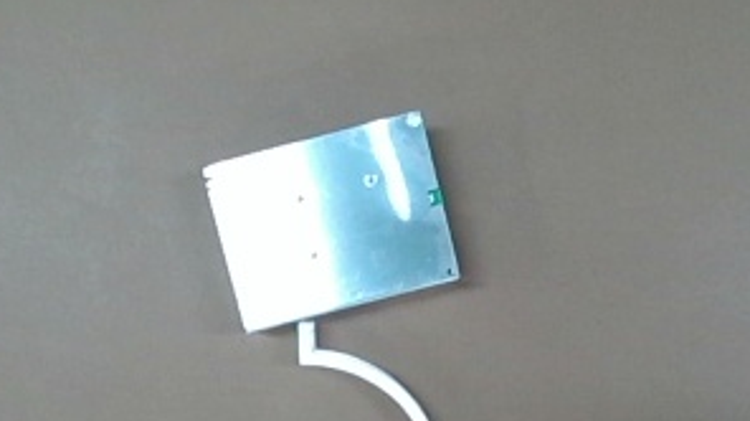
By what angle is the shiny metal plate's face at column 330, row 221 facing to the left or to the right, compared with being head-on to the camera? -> left by 4 degrees
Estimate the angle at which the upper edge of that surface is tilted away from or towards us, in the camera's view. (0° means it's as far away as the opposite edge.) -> away by 5 degrees
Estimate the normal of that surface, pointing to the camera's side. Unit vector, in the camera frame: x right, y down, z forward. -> (-0.03, -0.09, -1.00)
